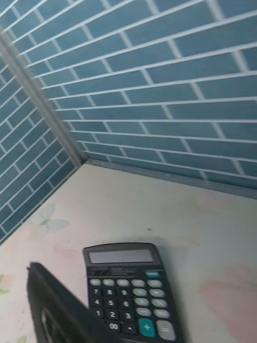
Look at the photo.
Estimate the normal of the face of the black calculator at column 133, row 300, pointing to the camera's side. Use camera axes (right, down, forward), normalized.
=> [-0.31, -0.63, -0.71]
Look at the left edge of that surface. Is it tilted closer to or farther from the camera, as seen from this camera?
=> farther
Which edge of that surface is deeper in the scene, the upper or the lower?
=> upper
